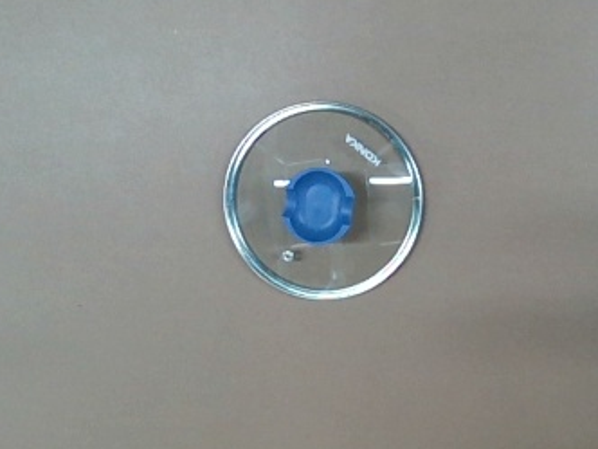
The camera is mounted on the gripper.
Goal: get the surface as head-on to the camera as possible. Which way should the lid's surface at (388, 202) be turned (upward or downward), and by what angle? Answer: Turn it 5 degrees up.
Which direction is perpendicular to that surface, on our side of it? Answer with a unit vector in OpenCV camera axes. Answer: x=-0.13, y=0.12, z=-0.98
